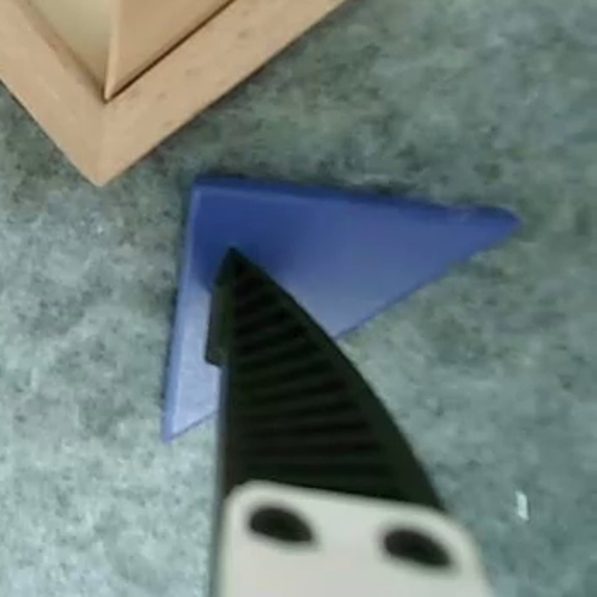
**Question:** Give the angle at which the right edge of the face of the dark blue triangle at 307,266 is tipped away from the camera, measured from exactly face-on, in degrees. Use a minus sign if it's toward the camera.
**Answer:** 8

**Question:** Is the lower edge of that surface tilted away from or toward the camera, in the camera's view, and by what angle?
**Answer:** Away from the camera by 25 degrees.

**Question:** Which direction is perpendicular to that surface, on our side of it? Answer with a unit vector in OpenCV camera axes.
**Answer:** x=0.12, y=0.46, z=-0.88

